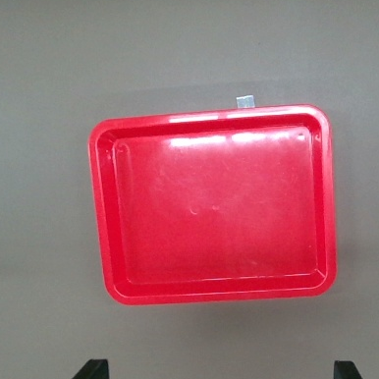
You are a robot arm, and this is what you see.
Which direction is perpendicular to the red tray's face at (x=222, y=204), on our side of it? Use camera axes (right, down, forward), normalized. [-0.19, 0.05, -0.98]
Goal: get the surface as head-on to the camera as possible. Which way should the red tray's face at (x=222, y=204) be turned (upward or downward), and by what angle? Turn it 5 degrees up
